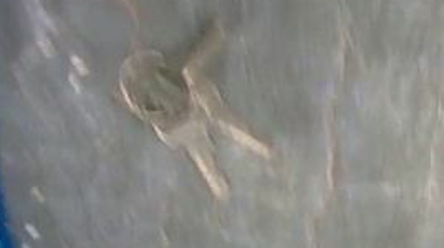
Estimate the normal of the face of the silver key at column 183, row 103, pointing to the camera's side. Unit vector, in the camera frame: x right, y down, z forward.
x=-0.07, y=0.22, z=-0.97

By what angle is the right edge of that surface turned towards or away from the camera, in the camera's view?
6° towards

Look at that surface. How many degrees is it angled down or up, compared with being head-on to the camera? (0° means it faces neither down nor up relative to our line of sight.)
12° down

